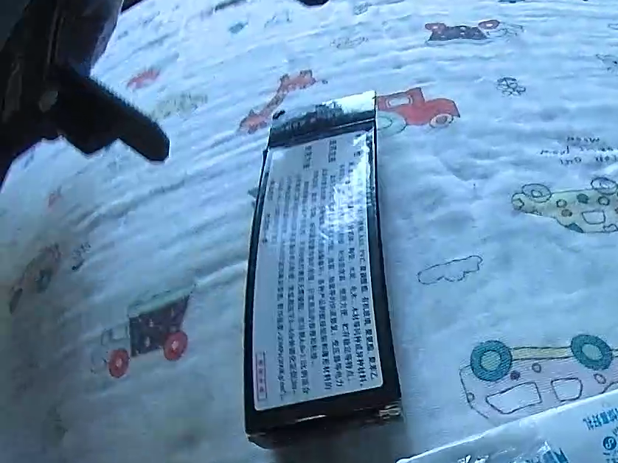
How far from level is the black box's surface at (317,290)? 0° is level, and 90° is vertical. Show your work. Normal (right, down, forward): [-0.25, -0.61, -0.75]
Up: [-0.27, -0.59, -0.76]
Result: 2 deg
